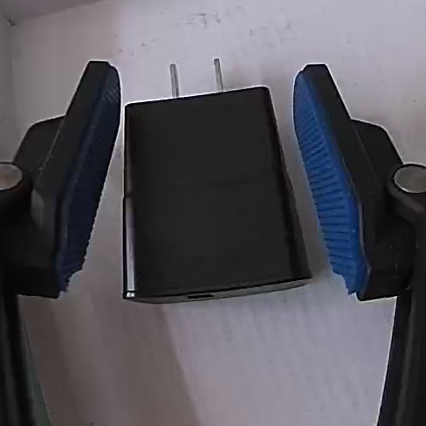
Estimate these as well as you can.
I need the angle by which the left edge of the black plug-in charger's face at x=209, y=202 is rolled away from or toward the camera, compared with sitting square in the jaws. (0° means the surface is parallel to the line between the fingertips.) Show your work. Normal (right, down, forward): [-0.08, -0.24, -0.97]
Line between the fingertips: [1.00, -0.01, 0.03]
Result: 6° away
